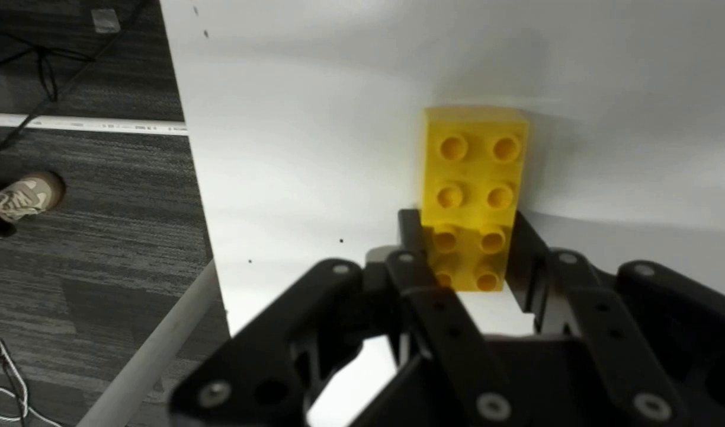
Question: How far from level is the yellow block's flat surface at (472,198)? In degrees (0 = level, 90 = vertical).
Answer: 5 degrees

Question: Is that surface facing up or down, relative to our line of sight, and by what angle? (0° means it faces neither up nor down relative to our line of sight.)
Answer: 20 degrees down

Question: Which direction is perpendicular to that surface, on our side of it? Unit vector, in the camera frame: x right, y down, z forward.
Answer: [-0.15, 0.38, -0.91]

